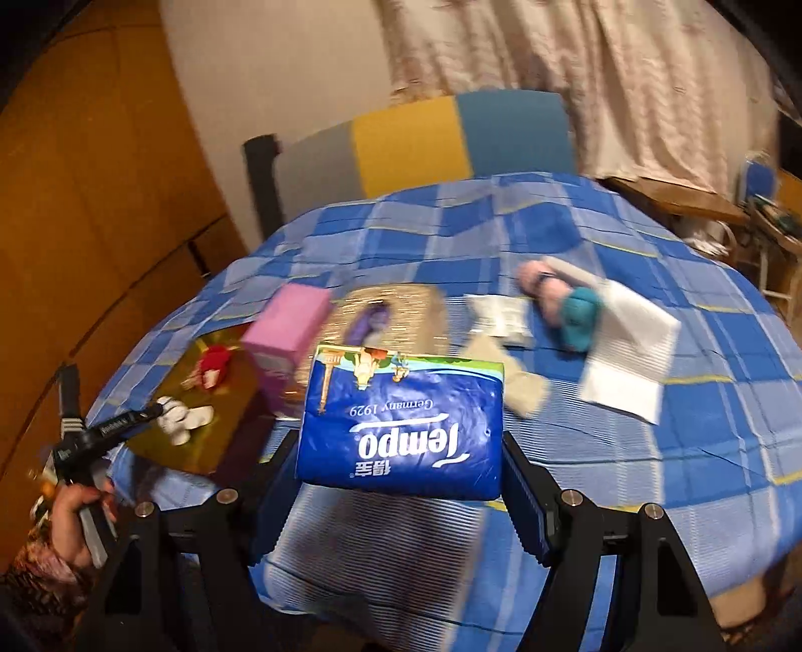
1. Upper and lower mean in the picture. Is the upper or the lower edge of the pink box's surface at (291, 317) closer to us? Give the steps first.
Normal (right, down, forward): [0.08, -0.75, -0.65]
Result: The lower edge
